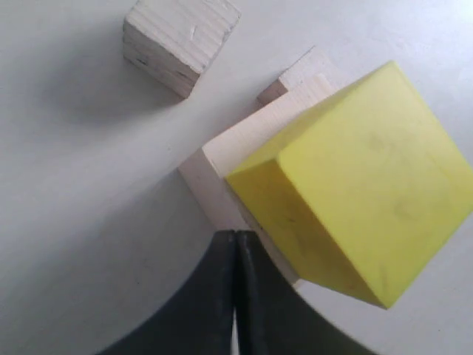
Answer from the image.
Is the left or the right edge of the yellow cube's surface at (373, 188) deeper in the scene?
The right edge.

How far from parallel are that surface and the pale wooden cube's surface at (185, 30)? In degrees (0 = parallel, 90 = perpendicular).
1 degree.

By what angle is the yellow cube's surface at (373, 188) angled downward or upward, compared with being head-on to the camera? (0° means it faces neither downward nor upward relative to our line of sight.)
4 degrees upward.

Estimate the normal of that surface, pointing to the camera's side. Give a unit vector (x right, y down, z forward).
(0.28, -0.07, -0.96)

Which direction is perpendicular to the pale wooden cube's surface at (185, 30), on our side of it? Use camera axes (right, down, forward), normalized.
(0.29, -0.09, -0.95)

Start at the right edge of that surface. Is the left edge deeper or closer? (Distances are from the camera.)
Closer.

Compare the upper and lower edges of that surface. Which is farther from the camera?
The upper edge.

